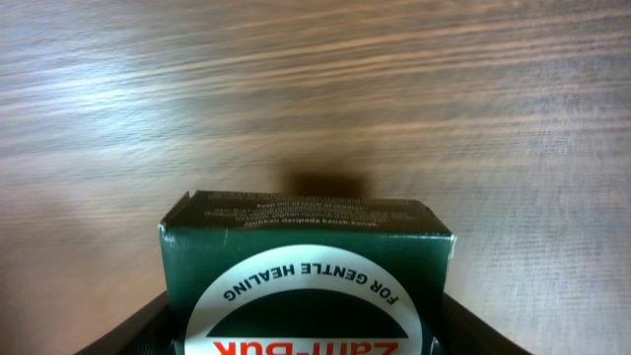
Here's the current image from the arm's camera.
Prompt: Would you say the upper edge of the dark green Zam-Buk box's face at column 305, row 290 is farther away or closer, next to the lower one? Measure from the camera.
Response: Closer

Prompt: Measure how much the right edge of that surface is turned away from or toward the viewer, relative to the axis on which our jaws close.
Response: 3 degrees away

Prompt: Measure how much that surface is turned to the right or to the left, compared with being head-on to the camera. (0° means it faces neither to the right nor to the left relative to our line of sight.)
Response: 1 degree right

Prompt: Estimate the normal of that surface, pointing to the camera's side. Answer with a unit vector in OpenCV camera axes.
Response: [0.05, 0.26, -0.97]

